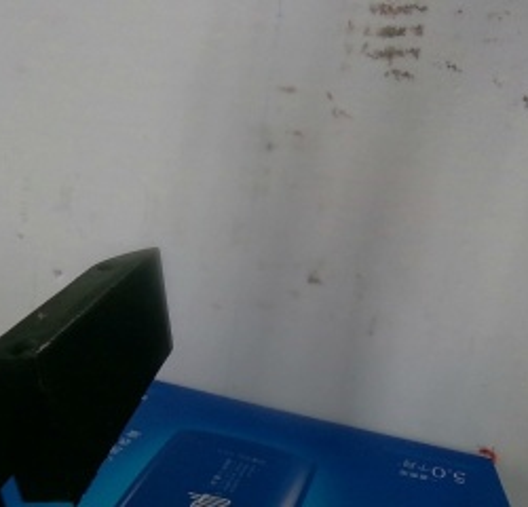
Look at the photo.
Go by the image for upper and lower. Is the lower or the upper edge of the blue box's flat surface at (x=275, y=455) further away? Upper.
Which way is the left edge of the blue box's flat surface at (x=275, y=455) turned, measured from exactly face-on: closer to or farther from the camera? Closer.
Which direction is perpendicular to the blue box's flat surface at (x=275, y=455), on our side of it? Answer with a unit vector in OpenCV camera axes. (0.16, -0.98, -0.13)
